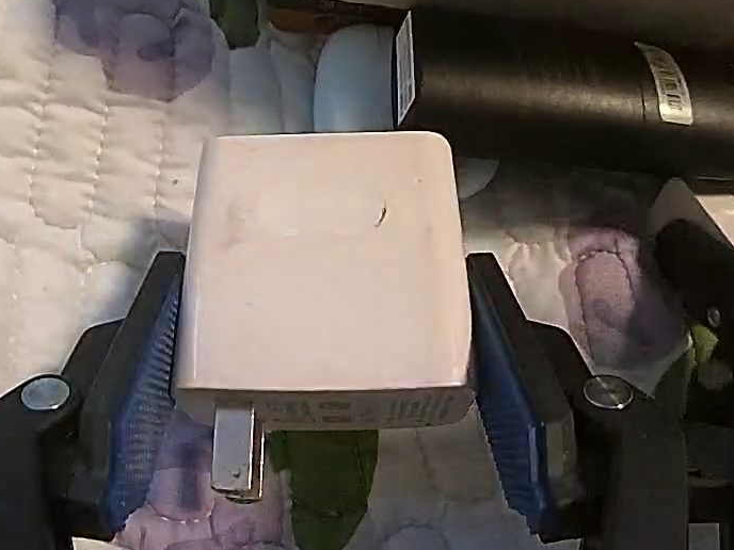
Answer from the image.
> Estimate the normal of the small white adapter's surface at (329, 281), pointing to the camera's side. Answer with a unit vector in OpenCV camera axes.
(0.01, -0.45, -0.90)
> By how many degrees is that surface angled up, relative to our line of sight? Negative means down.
26
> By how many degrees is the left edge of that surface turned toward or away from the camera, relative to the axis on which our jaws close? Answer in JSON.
{"direction": "away", "degrees": 4}
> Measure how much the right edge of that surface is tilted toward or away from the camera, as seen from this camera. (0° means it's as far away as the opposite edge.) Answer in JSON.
{"direction": "toward", "degrees": 3}
